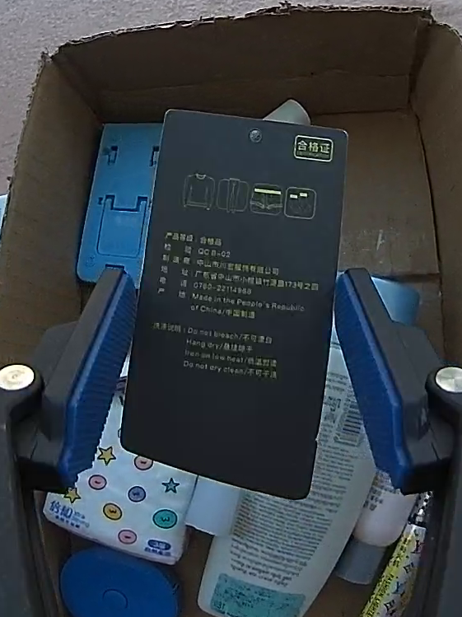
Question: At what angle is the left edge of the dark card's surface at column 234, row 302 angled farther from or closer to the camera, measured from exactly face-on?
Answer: 3° farther from the camera

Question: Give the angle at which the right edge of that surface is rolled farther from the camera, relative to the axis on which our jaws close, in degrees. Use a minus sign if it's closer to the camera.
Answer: -4

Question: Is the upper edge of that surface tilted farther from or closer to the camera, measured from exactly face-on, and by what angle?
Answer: 1° closer to the camera

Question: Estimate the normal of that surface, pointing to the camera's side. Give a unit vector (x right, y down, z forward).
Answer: (-0.07, 0.03, -1.00)

